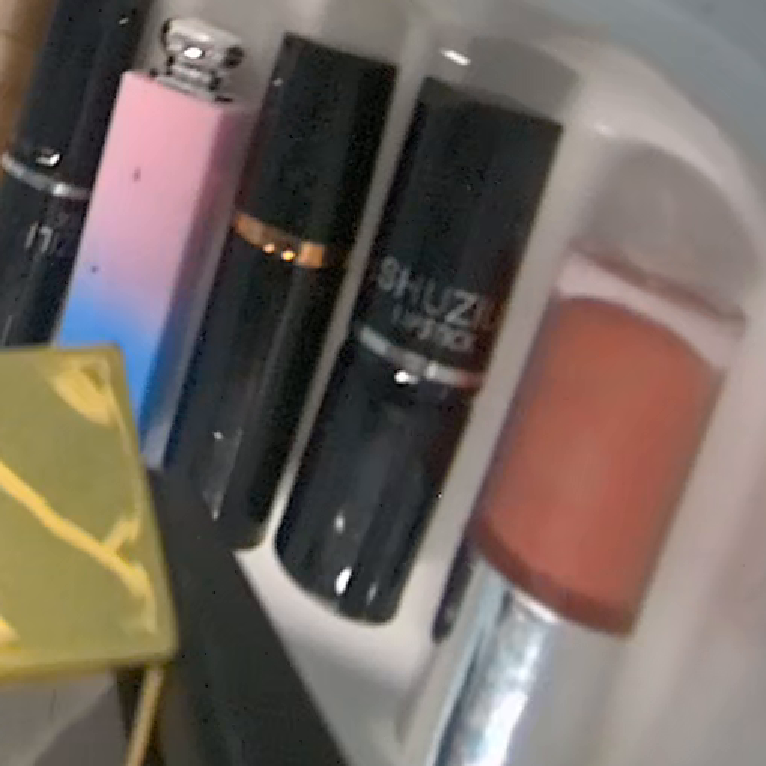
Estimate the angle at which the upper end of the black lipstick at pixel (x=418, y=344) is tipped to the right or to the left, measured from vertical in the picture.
Right by 18°
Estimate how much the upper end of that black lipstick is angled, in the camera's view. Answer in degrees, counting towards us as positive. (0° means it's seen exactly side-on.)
18
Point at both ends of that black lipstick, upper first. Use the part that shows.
(x=497, y=97) and (x=332, y=610)
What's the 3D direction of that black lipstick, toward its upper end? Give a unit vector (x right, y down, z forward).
x=0.35, y=-0.88, z=-0.33
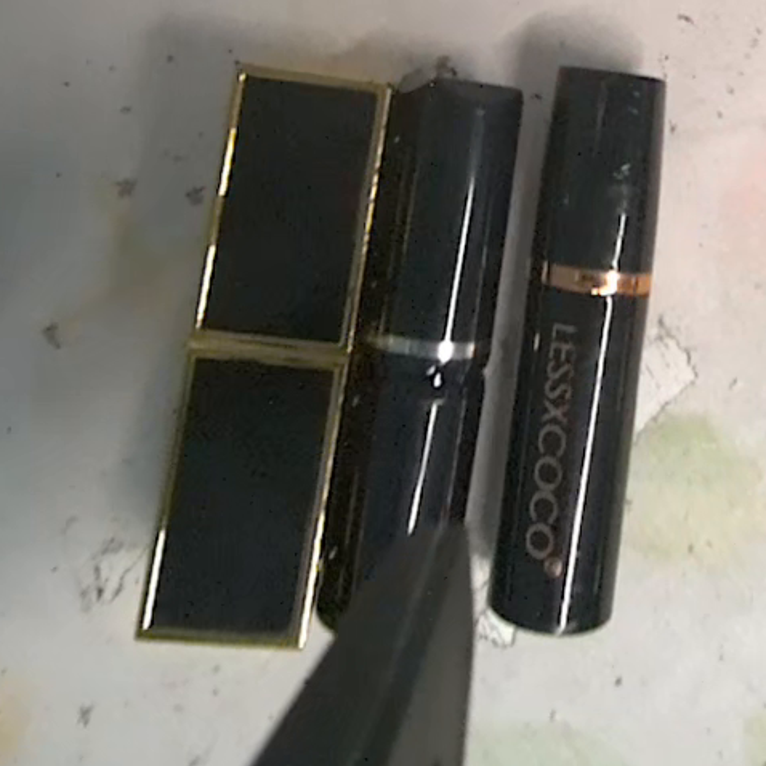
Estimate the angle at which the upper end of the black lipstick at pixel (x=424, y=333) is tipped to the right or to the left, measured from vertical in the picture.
Right by 10°
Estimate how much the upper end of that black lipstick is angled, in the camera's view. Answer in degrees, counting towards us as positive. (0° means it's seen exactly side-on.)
10
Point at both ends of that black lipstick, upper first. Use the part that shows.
(x=468, y=80) and (x=373, y=627)
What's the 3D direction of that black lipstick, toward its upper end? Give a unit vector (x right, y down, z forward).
x=0.15, y=-0.97, z=-0.21
